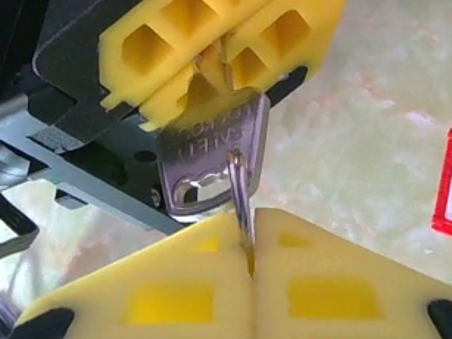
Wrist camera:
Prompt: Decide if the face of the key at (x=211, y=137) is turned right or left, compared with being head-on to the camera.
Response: left

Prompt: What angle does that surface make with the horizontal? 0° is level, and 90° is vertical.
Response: 26°

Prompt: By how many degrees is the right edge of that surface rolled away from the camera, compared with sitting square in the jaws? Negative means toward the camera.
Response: -39

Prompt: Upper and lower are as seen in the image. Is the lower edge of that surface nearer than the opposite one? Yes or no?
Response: yes

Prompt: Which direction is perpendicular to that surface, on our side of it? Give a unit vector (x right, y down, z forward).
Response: (-0.66, -0.49, -0.57)

